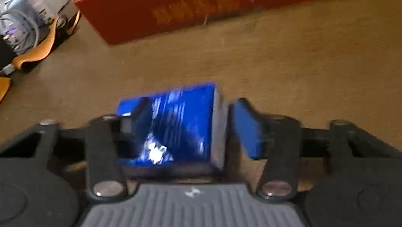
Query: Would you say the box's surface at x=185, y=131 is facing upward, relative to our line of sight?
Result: Yes
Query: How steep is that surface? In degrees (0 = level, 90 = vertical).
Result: 9°
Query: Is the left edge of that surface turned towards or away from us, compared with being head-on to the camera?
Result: Away
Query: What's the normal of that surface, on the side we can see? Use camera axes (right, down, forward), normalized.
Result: (-0.35, -0.46, -0.82)
